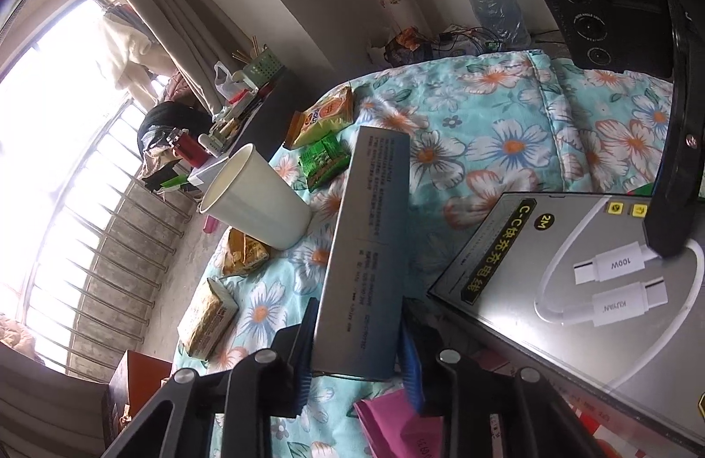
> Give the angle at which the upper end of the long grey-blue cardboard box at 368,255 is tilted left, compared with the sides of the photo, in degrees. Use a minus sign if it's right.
-8
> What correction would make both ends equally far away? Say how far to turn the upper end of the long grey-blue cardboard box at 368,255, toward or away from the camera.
Turn it toward the camera by 29°.
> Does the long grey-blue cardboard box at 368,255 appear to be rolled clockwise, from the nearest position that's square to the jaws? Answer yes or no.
Yes.
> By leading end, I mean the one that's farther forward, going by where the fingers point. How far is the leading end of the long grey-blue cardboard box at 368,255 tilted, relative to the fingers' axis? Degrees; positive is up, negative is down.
49
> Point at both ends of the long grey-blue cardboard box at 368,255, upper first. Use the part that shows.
385,128 and 349,381
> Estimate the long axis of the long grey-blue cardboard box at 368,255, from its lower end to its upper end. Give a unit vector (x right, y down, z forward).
[0.15, -0.87, 0.47]
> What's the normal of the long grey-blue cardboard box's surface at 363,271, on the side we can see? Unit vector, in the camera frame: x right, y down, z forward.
[0.09, -0.46, -0.88]
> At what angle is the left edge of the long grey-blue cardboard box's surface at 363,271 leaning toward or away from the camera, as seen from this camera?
Toward by 8°.
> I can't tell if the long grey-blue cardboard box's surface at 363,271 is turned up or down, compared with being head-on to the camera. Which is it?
Up.
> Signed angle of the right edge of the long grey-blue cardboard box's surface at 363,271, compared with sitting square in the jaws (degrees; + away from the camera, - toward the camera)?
4
